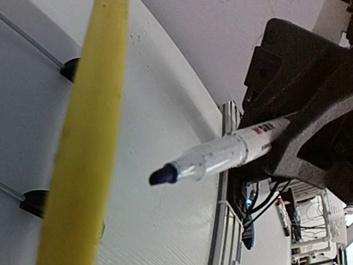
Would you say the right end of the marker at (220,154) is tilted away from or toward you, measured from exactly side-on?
Away.
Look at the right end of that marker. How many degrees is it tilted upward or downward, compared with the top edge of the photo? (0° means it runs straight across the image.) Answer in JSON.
{"direction": "up", "degrees": 22}
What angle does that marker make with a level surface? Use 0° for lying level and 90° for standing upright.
18°.
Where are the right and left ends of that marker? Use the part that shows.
(290,125) and (149,181)
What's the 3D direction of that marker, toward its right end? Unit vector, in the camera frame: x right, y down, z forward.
x=0.68, y=-0.18, z=0.71
